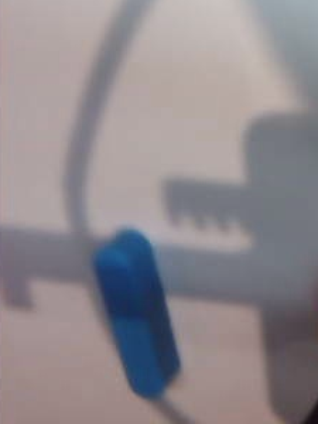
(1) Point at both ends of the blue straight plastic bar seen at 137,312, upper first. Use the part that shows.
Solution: 116,233 and 160,395
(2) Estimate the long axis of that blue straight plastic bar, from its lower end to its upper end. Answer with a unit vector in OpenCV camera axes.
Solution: [-0.22, -0.85, -0.48]
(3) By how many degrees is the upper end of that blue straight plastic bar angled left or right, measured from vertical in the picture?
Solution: left by 15 deg
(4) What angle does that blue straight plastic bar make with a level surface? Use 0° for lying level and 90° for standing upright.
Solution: 1 deg
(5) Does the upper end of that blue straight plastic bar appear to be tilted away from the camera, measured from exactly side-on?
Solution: no
